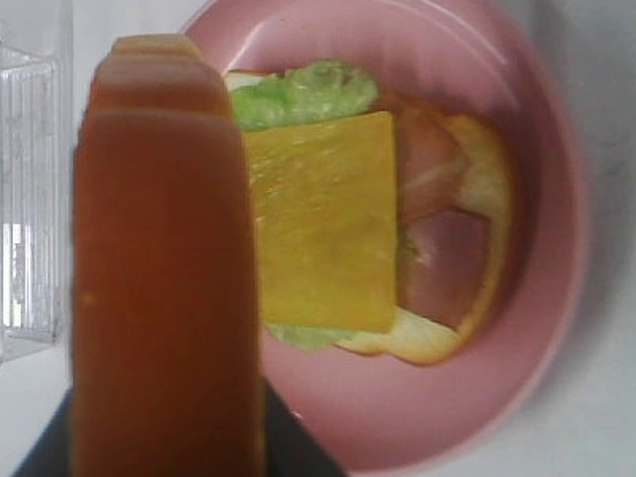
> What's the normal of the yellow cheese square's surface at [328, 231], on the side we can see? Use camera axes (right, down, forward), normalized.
x=-0.50, y=-0.03, z=-0.86
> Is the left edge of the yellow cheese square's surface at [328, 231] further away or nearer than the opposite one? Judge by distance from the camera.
Further away.
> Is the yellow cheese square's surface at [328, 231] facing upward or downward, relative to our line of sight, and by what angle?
2 deg up.
